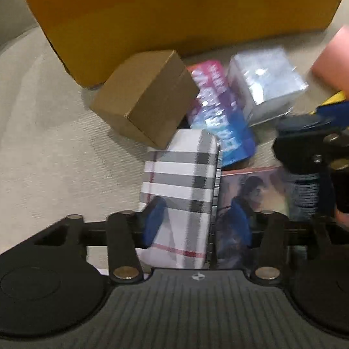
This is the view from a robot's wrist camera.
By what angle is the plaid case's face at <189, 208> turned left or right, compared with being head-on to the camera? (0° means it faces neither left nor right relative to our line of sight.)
left by 13°

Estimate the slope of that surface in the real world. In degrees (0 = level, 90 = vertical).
10°

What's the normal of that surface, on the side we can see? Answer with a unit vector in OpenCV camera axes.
x=-0.28, y=-0.17, z=-0.94

